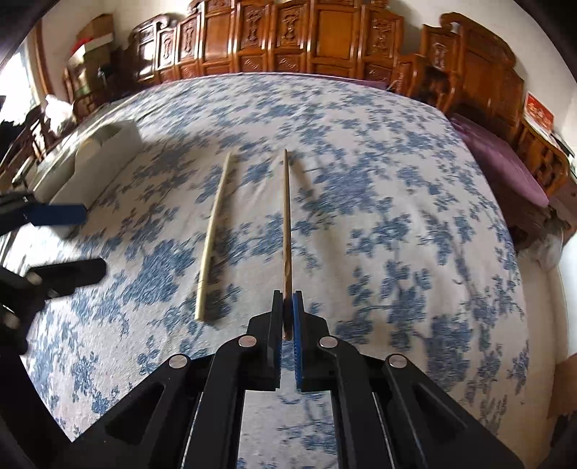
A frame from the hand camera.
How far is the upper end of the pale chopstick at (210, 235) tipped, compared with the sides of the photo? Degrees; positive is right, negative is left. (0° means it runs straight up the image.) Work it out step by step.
Ends: upper (230, 151); lower (198, 321)
Result: 11
